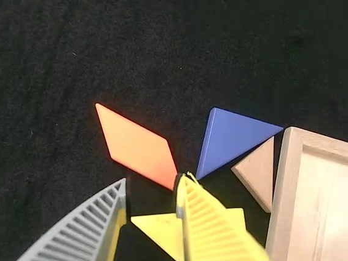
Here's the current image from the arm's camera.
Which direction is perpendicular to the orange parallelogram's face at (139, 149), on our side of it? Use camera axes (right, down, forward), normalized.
(0.19, -0.22, -0.96)
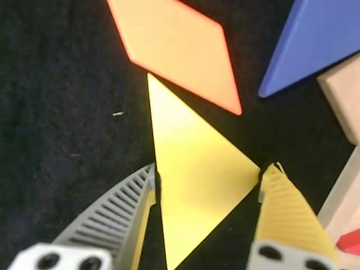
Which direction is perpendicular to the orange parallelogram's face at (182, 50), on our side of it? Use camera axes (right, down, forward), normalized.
(0.04, 0.37, -0.93)
